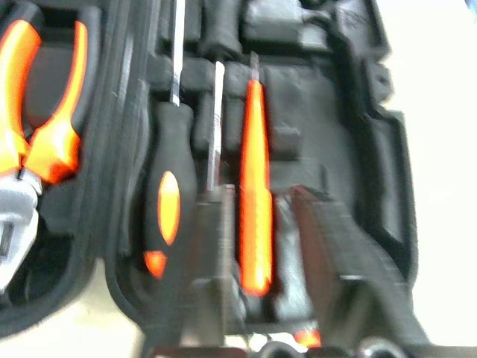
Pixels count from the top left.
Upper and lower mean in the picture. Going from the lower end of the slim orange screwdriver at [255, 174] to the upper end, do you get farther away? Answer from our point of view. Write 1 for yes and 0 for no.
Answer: 1
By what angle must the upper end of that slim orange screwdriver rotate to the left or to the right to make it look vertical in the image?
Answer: Turn it 1 degree right
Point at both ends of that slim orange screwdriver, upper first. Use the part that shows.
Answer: [254, 52] and [257, 295]
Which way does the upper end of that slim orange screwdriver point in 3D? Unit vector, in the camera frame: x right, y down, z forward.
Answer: x=0.01, y=-0.94, z=0.34
